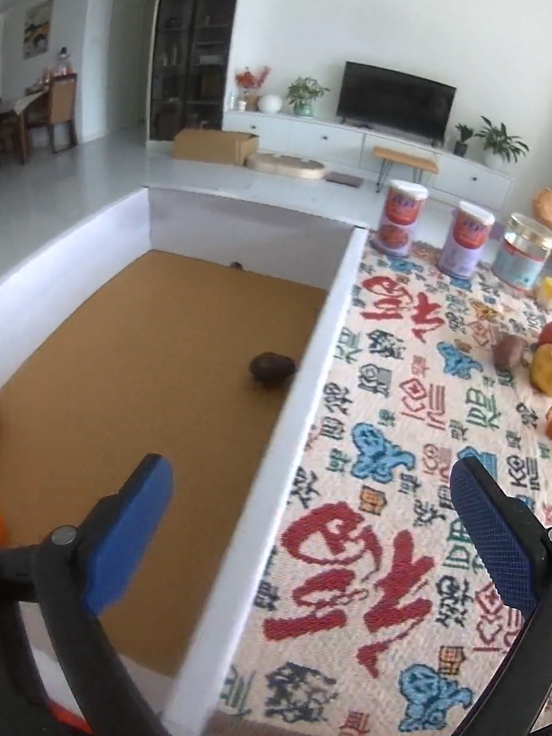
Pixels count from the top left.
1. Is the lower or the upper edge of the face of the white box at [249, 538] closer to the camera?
lower
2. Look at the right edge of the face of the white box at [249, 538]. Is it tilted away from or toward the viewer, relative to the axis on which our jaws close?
away
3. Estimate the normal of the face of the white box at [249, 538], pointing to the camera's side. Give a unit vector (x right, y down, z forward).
[0.11, -0.69, -0.72]
